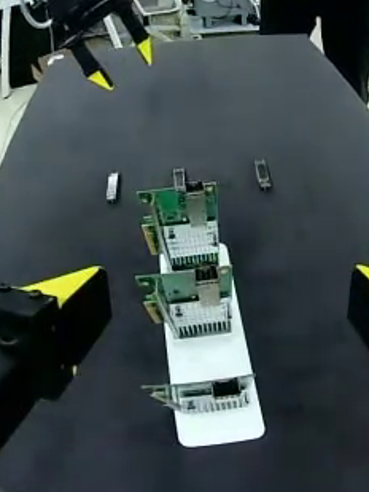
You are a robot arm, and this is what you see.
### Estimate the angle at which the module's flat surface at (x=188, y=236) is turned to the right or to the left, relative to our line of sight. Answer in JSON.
{"direction": "right", "degrees": 3}

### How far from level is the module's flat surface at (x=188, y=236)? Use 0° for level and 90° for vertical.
87°

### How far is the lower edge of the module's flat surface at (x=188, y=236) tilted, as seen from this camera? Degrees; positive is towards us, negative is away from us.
-53

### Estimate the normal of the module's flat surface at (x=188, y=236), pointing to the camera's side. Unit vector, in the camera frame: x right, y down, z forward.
x=0.03, y=0.81, z=-0.58

